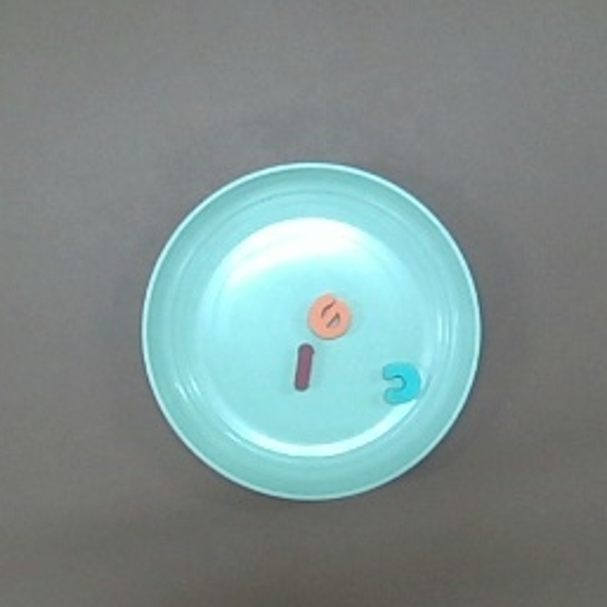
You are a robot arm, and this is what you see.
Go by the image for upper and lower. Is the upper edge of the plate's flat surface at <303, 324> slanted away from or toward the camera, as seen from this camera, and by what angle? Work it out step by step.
Normal (right, down, forward): x=0.02, y=0.00, z=-1.00
Result: 2° toward
